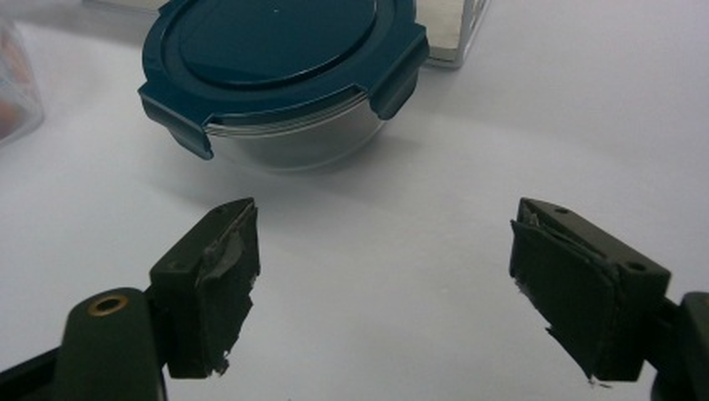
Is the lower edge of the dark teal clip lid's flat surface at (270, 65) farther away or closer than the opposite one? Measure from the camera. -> closer
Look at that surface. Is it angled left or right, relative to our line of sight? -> left
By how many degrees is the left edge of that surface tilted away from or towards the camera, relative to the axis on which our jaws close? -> 8° away from the camera
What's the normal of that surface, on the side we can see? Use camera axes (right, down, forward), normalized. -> [-0.13, -0.49, -0.86]
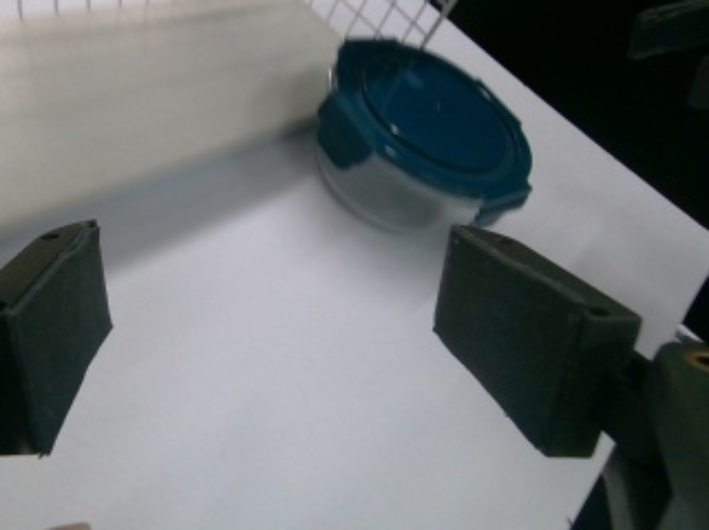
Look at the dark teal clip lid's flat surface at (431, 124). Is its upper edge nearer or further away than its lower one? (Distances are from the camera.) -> further away
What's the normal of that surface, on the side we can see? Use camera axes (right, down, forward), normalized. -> [0.48, -0.51, -0.71]
